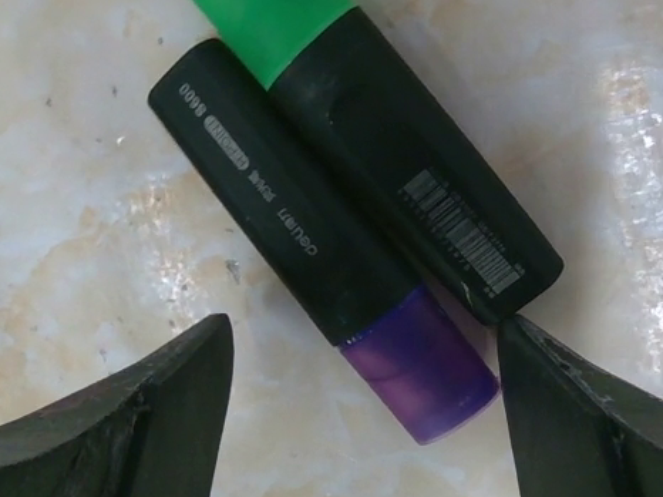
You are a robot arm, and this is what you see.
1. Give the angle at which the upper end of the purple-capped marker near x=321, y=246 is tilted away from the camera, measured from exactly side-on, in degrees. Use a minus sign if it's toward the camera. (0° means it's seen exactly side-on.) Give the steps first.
Ends: upper x=178, y=58; lower x=460, y=427
Axis, lower to upper (right, down, forward): x=-0.61, y=-0.79, z=0.05
Result: 4
